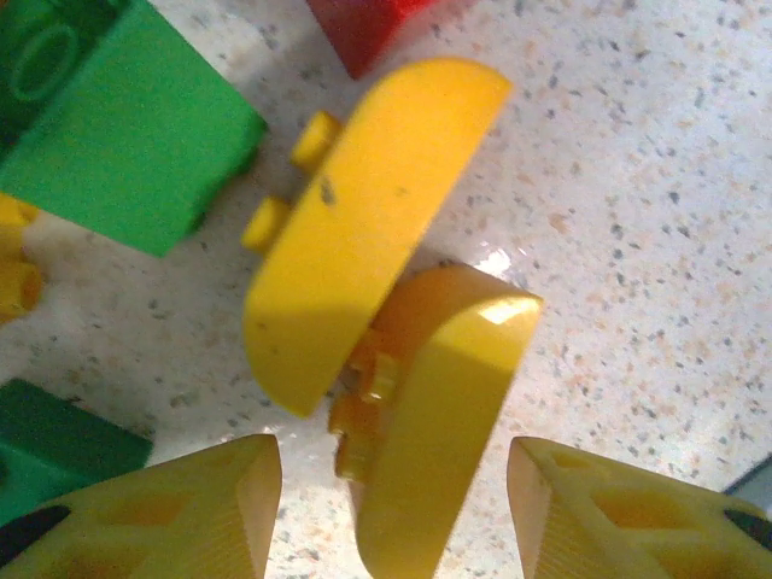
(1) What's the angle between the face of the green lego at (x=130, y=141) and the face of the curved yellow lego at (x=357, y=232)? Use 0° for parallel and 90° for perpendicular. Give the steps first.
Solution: Normal (right, down, forward): x=0.67, y=0.54, z=-0.52
Other normal: x=0.25, y=0.23, z=-0.94
Result: 39°
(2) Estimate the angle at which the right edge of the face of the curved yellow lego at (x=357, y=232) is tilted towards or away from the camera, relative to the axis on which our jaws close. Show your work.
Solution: Normal (right, down, forward): x=0.25, y=0.23, z=-0.94
Line between the fingertips: x=1.00, y=0.00, z=-0.02
Result: 16° away
